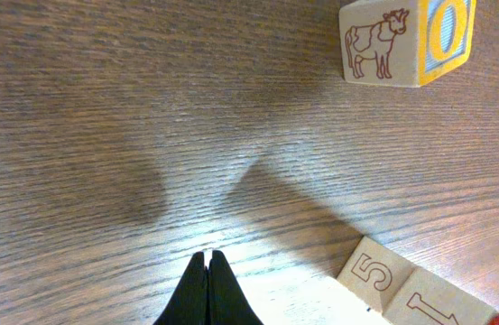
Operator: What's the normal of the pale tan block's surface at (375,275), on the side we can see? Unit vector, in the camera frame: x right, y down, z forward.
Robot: (-0.72, -0.37, -0.58)
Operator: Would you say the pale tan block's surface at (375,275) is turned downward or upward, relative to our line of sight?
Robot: Up.
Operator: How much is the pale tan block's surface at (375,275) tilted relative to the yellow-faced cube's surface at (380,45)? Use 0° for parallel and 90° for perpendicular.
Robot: 46 degrees.
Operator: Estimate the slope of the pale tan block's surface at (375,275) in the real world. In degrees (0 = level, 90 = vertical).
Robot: 89 degrees.
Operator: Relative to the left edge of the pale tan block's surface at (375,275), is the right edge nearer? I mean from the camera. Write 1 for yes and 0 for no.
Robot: 1
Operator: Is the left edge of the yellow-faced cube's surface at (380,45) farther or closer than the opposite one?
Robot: Farther.
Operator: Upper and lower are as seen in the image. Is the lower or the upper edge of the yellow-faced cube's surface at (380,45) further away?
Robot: Lower.
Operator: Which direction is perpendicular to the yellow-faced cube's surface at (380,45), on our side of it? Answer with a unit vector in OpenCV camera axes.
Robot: (-0.82, 0.39, -0.43)
